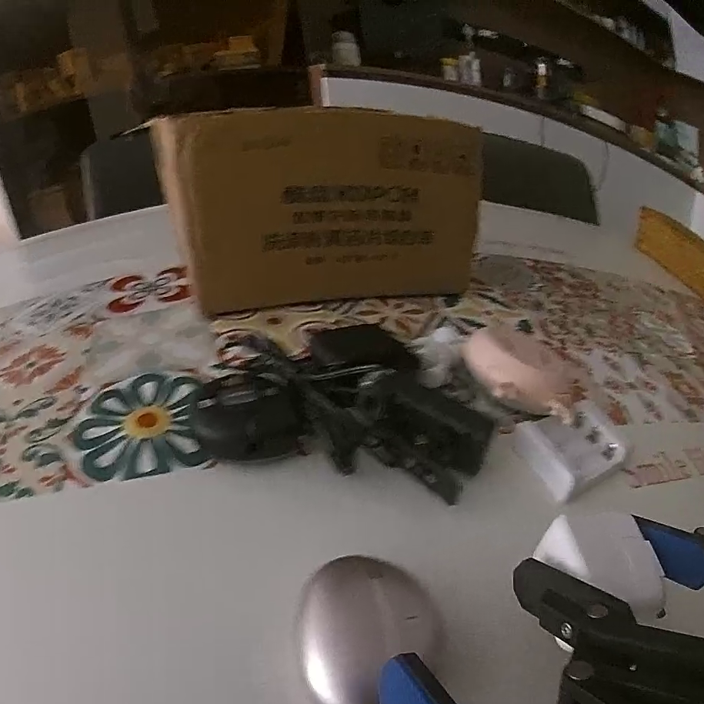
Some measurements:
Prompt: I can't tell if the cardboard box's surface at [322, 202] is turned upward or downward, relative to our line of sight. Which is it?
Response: downward

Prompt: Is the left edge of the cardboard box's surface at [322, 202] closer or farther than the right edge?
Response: closer

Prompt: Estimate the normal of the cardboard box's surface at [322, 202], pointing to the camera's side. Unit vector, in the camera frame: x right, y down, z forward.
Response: [0.36, 0.52, -0.78]

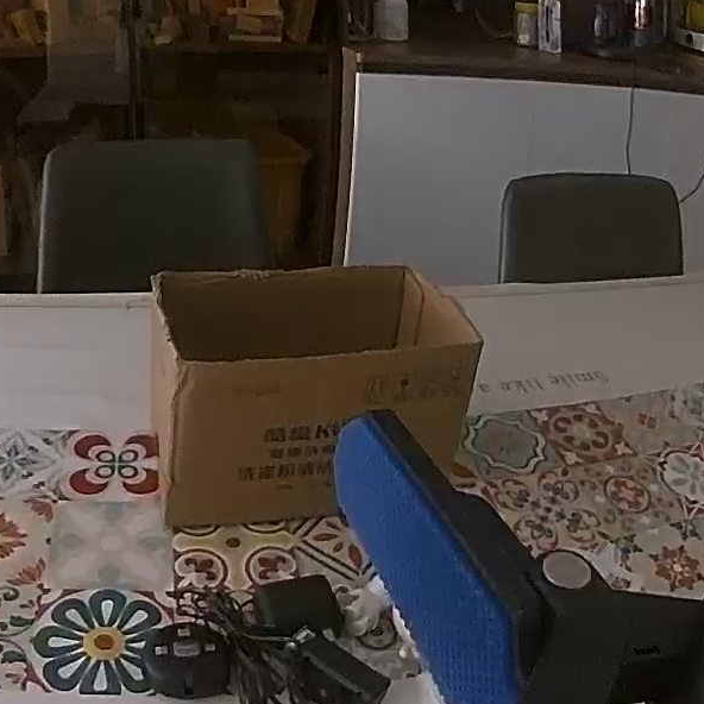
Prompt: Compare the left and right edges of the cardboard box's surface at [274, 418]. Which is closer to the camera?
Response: the left edge

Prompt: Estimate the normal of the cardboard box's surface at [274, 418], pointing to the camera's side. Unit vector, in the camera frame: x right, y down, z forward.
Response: [0.32, 0.50, -0.81]

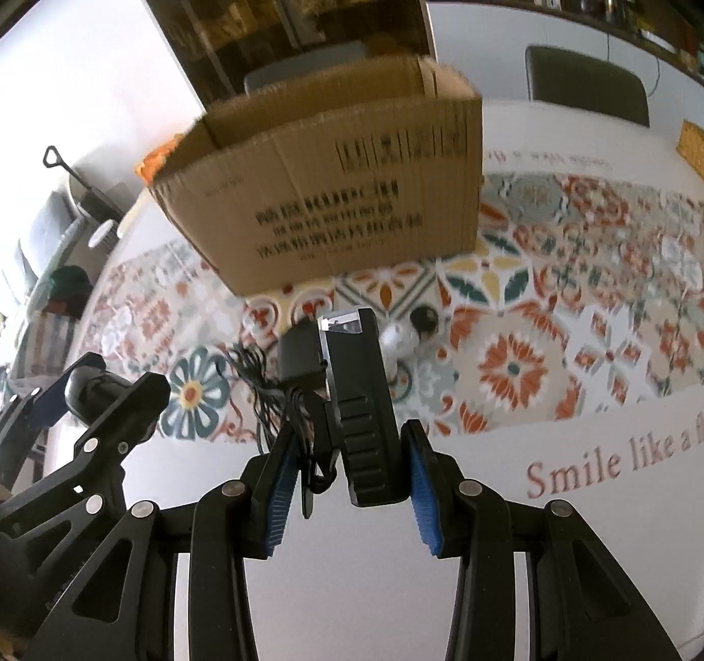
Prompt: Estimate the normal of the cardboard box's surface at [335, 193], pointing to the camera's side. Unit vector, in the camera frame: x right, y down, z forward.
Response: [0.06, 0.87, -0.48]

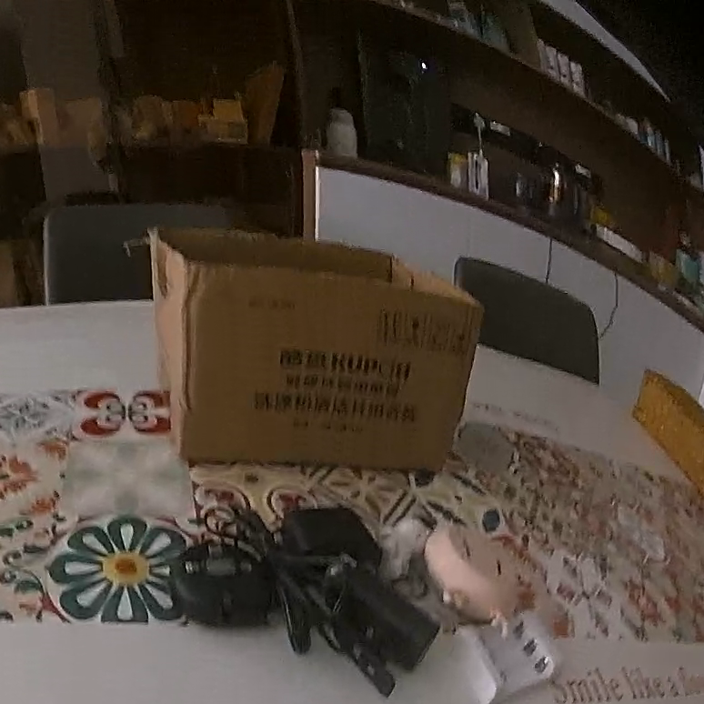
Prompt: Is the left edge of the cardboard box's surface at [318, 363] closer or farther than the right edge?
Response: closer

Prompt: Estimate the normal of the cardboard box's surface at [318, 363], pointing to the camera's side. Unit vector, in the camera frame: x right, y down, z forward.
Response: [0.38, 0.38, -0.84]

